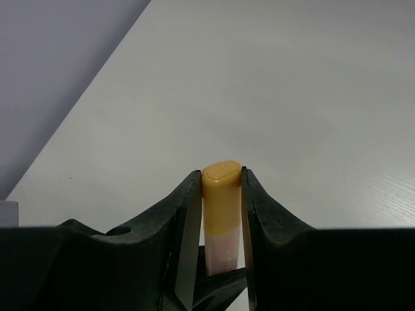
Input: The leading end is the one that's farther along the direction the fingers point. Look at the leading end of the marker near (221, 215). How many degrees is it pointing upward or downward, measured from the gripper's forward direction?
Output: 72 degrees up
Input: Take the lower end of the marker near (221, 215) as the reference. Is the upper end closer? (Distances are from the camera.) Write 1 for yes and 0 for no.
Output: 1
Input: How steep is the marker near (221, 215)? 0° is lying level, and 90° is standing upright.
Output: 51 degrees
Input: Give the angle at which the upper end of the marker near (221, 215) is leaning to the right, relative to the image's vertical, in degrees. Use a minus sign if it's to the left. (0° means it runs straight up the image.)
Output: -2
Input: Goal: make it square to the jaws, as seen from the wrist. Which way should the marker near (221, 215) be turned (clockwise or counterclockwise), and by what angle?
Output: 0 degrees
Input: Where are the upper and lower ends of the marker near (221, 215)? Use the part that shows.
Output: (219, 160) and (224, 275)
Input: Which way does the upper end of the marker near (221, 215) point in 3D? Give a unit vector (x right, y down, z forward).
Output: x=-0.06, y=-0.82, z=-0.58
